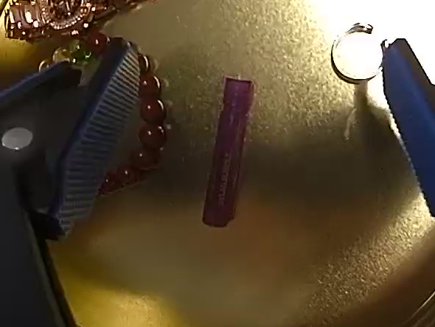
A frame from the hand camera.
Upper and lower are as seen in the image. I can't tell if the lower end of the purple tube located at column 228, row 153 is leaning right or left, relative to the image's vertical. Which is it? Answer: Left
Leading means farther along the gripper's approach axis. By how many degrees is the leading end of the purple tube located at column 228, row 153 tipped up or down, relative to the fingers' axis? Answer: Up by 54 degrees
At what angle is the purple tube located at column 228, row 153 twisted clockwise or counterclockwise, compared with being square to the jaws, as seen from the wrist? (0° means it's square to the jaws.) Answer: Clockwise by 11 degrees
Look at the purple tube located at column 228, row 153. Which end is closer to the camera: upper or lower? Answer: Upper
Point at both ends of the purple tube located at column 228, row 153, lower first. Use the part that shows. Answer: column 216, row 227 and column 240, row 78
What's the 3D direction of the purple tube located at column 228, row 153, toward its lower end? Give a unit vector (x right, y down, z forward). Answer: [-0.16, 0.97, 0.17]
